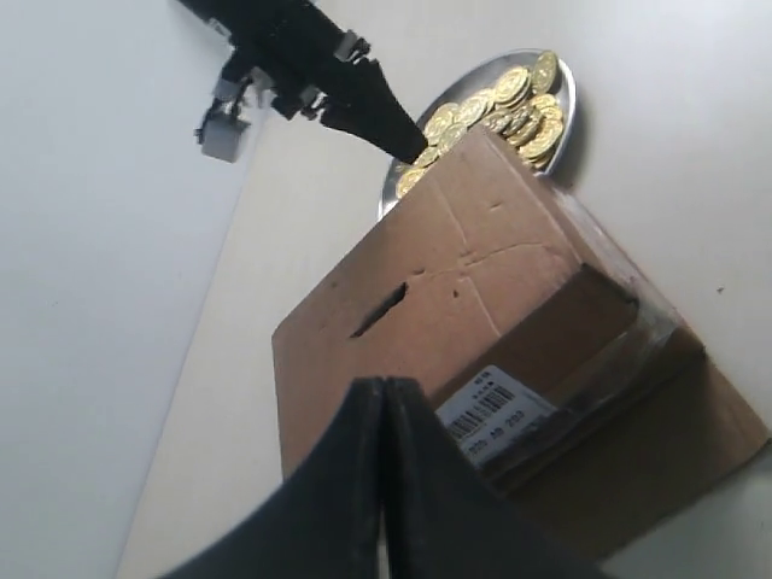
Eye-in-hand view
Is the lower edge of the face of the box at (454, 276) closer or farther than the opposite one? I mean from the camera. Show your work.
Normal (right, down, forward): (-0.71, -0.41, -0.58)
Result: Closer
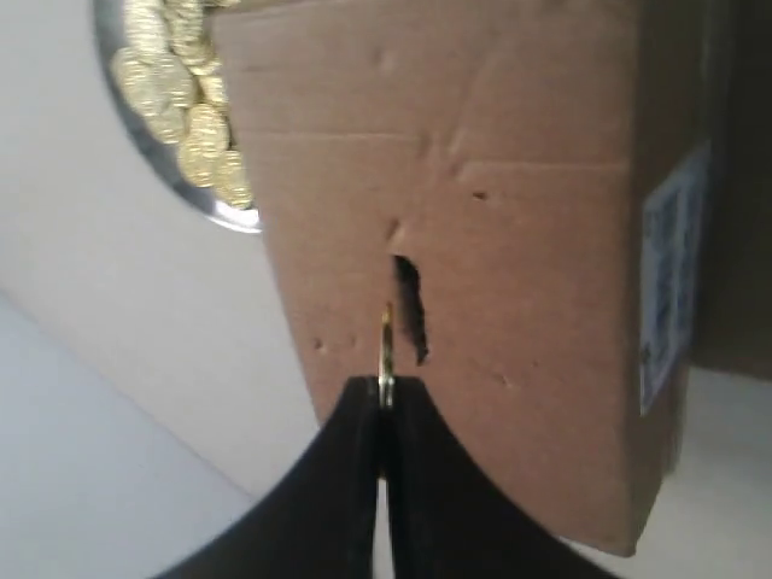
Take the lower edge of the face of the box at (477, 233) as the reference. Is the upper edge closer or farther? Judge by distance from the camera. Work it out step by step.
Normal (right, down, forward): (-0.54, 0.49, -0.68)
Result: Closer
